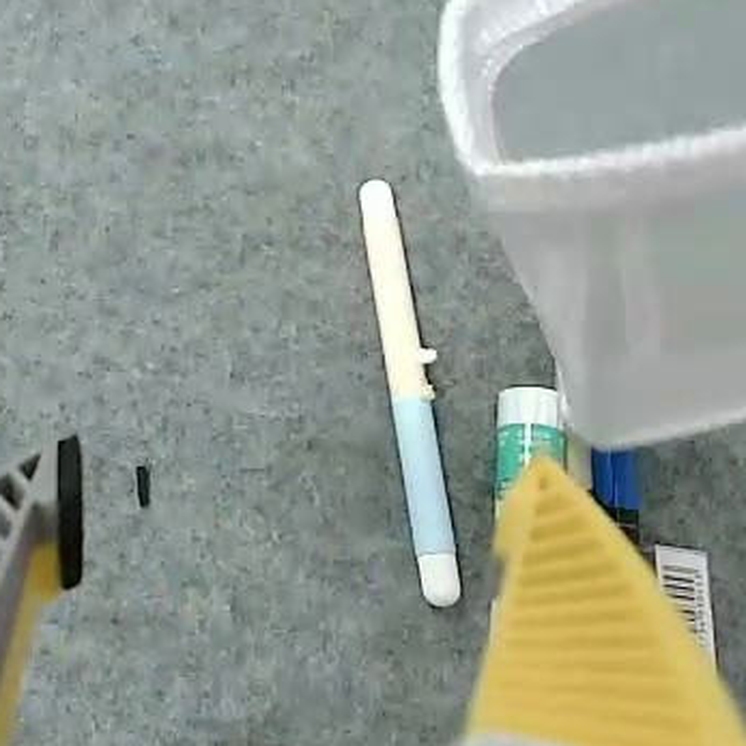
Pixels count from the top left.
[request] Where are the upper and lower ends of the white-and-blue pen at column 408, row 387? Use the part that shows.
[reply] column 374, row 180 and column 444, row 605
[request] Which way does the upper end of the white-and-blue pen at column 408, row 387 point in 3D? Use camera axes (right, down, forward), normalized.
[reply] [-0.13, -0.95, 0.30]
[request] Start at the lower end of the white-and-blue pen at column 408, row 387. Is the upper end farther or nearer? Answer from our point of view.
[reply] Farther
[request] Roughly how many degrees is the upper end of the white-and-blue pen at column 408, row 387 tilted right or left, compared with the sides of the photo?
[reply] Left by 9°
